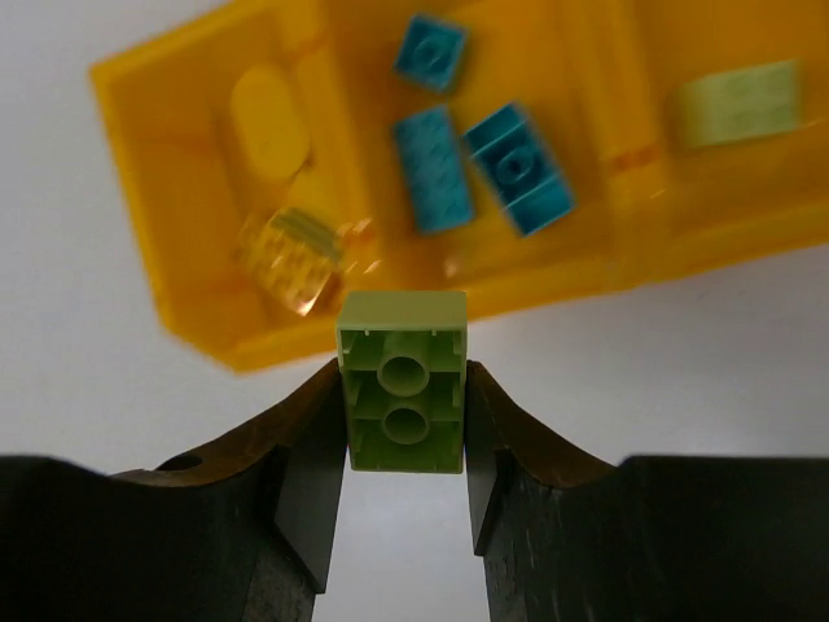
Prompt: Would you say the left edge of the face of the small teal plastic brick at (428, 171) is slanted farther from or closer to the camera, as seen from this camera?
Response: Farther.

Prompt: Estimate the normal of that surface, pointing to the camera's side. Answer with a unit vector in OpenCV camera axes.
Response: x=-0.29, y=0.16, z=-0.94

